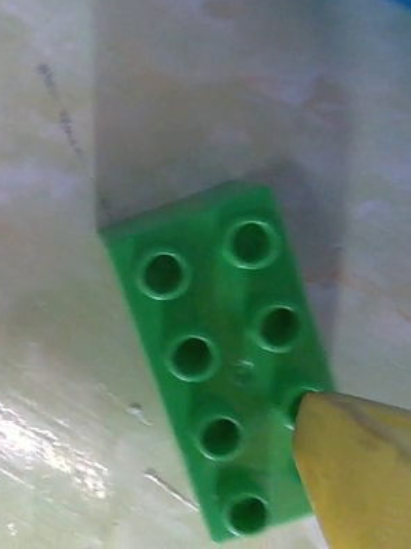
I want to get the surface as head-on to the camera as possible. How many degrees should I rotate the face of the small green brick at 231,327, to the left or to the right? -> turn it 19° to the left
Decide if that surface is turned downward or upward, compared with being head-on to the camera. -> downward
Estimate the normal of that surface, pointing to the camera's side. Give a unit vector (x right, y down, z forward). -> x=0.28, y=0.19, z=-0.94
